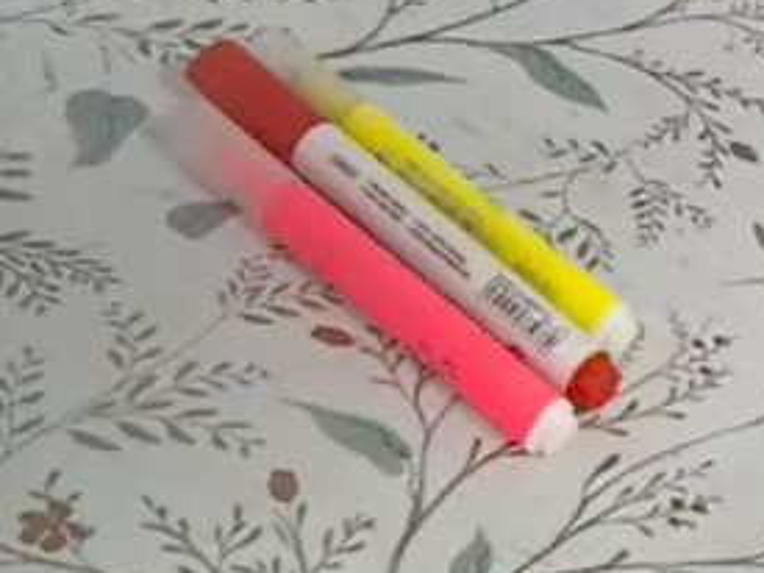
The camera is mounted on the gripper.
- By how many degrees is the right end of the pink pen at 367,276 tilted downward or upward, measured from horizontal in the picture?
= down by 39 deg
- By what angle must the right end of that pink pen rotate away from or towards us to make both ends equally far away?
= turn it away from us by 33 deg
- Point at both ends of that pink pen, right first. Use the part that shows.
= 555,430 and 162,107
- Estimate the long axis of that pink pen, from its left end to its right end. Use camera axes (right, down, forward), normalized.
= [0.65, 0.55, -0.52]
